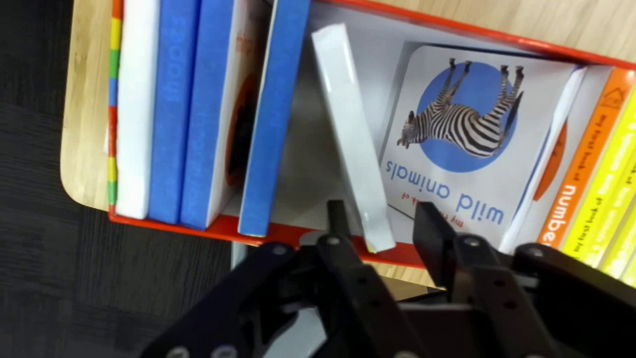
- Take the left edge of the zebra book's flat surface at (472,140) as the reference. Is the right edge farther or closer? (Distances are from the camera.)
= closer
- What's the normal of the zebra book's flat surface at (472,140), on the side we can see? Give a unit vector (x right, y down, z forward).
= (-0.79, 0.04, -0.61)
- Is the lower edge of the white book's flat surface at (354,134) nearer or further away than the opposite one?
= further away
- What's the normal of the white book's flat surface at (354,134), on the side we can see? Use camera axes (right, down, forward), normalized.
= (0.06, 0.36, -0.93)
